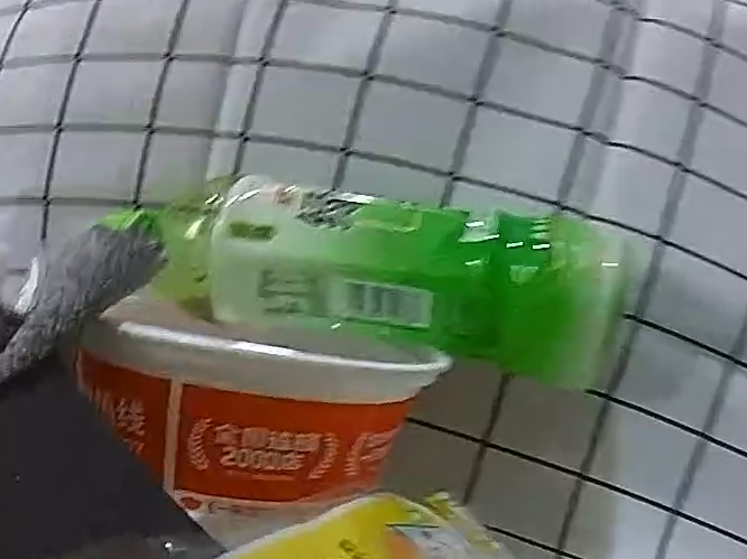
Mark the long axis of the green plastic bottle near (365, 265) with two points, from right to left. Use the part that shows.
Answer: (619, 323) and (106, 246)
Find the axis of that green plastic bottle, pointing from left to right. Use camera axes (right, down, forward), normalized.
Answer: x=0.96, y=0.17, z=-0.22
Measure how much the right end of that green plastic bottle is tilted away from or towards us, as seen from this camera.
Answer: 15 deg towards us.
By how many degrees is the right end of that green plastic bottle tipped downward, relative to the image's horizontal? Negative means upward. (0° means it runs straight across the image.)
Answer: 9
